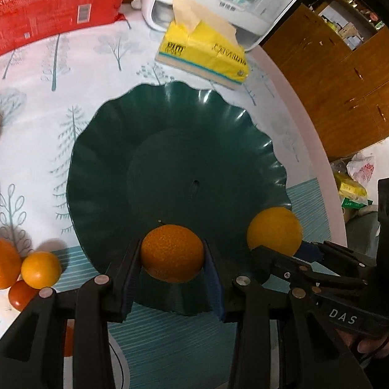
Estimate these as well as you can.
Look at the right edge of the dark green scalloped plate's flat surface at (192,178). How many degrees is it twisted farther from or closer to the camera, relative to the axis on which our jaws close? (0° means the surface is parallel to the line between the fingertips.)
farther from the camera by 15 deg
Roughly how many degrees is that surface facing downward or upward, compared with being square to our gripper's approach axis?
upward by 28 deg
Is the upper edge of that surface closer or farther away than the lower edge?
farther away
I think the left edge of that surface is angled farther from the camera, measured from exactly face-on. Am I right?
no
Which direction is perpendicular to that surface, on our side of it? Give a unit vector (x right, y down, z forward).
[0.40, -0.22, -0.89]
